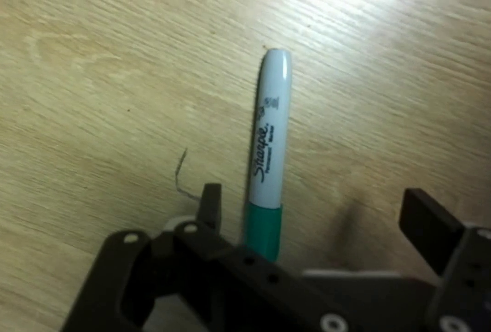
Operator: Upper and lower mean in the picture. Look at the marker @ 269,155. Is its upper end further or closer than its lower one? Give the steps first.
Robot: Ends: upper 278,49; lower 261,260
Axis, lower to upper (right, down, forward): x=0.06, y=-0.97, z=-0.25
Result: closer
